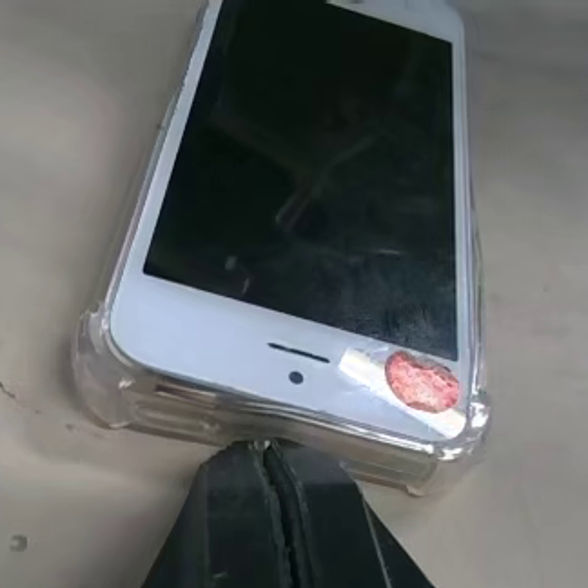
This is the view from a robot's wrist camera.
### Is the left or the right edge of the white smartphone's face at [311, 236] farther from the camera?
right

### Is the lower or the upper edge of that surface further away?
upper

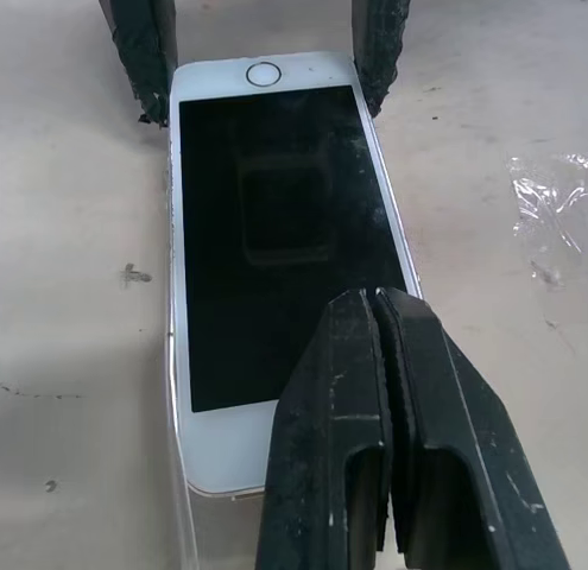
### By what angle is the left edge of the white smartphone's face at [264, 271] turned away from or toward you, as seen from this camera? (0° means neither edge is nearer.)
5° away

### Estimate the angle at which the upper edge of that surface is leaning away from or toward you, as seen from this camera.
30° away

